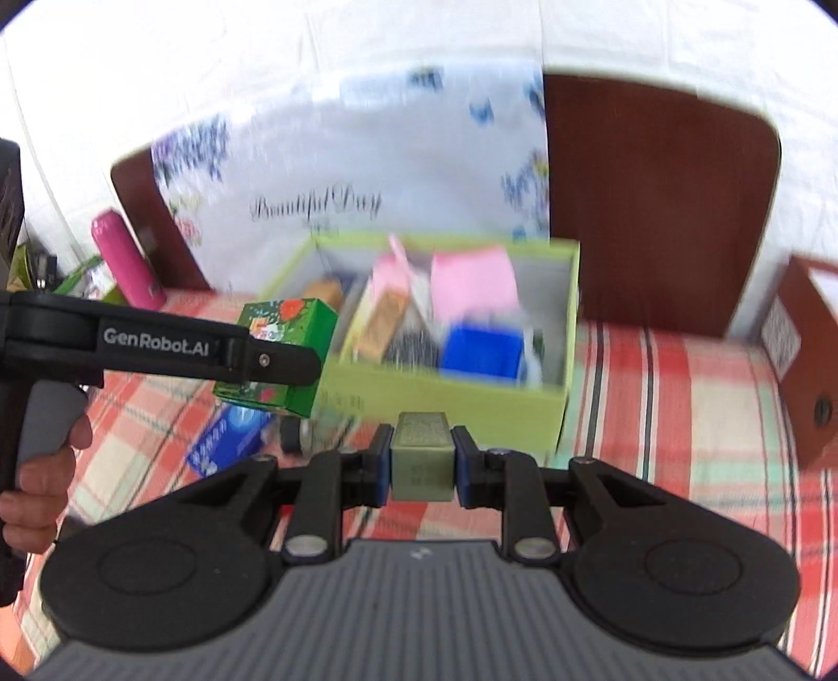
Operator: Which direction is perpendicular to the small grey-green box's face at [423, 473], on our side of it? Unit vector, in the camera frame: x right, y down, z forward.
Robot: x=-0.11, y=0.26, z=-0.96
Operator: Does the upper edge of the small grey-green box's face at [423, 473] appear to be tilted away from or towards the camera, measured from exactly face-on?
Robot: Towards the camera
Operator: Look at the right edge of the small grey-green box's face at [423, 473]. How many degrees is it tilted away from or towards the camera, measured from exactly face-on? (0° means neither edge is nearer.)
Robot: Towards the camera by 7°
